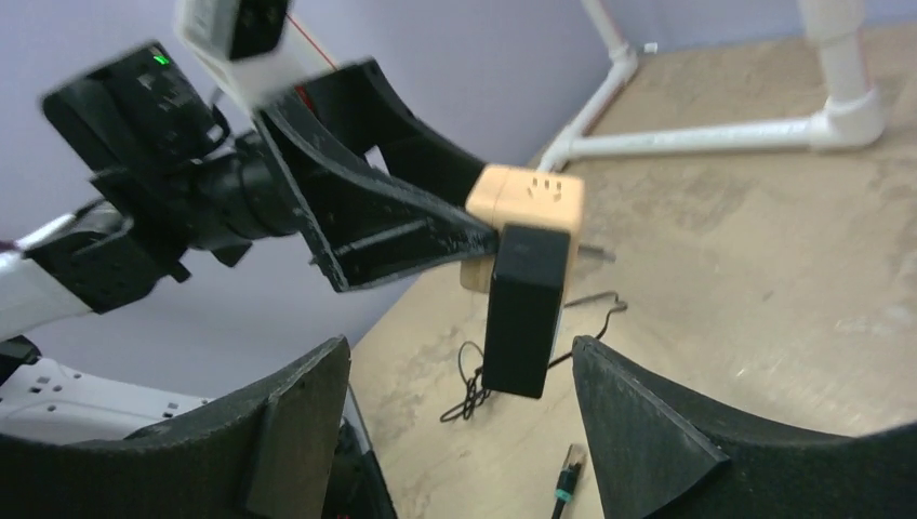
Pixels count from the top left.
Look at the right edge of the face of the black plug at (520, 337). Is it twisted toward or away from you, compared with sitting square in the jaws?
Toward
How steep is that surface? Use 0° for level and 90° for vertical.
74 deg
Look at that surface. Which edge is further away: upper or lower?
Lower
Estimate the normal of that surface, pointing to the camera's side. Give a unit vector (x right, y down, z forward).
[-0.22, 0.43, -0.87]
